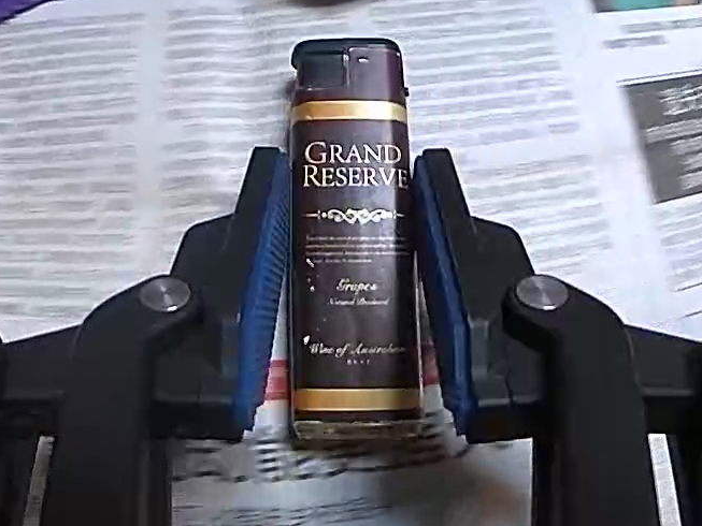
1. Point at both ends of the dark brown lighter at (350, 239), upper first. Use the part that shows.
(350, 38) and (351, 437)
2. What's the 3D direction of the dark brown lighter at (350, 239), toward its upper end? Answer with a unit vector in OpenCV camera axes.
x=0.00, y=-0.98, z=0.18
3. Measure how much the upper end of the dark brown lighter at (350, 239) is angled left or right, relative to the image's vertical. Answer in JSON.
{"direction": "none", "degrees": 0}
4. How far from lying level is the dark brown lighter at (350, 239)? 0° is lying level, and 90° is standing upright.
3 degrees
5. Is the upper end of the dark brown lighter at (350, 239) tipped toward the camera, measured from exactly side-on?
no
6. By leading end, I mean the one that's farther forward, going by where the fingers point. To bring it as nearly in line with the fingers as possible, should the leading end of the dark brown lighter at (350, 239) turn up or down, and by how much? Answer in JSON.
{"turn": "down", "degrees": 42}
